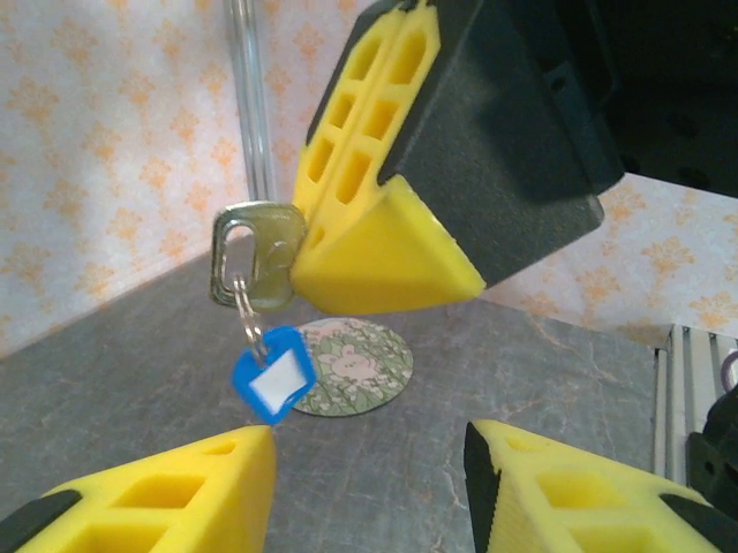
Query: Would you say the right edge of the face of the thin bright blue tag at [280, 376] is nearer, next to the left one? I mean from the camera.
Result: Nope
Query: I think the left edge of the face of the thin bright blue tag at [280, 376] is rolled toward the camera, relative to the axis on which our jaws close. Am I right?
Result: Yep
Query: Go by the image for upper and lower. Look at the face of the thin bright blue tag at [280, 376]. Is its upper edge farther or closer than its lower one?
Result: Closer
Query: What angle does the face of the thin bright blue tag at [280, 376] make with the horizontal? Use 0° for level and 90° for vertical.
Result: 76°
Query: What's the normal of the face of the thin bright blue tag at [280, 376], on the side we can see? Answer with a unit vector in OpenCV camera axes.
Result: x=0.54, y=0.19, z=-0.82
